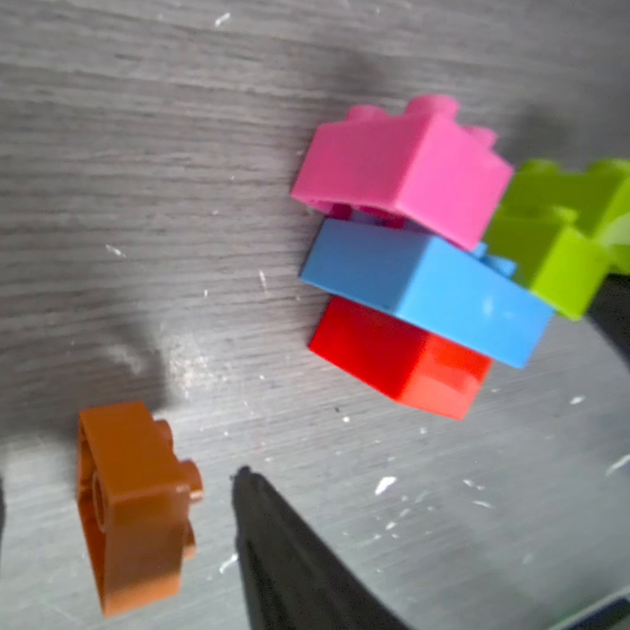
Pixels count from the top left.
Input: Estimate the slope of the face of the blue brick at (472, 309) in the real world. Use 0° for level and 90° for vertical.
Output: 3°
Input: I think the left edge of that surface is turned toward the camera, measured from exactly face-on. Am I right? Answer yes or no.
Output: Yes
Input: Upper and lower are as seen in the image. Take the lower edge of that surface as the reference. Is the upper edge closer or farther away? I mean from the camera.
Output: Closer
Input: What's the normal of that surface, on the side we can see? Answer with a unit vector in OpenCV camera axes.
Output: [0.69, 0.28, -0.66]
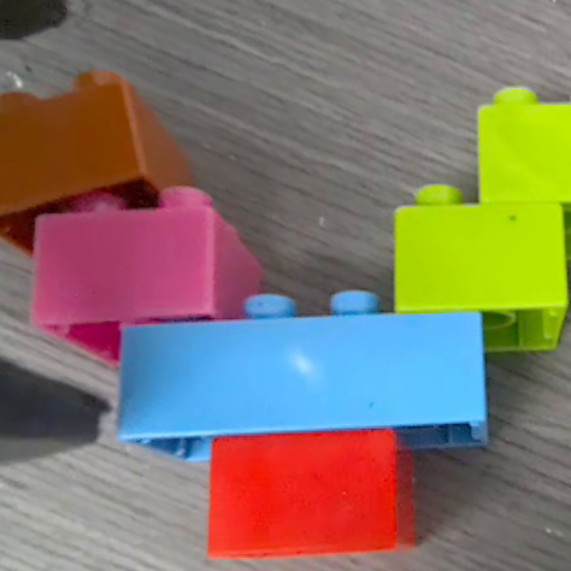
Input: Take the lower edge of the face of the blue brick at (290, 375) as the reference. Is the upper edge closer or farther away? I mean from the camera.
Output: Farther away
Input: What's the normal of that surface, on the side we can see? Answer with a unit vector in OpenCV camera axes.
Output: [-0.27, -0.30, -0.92]
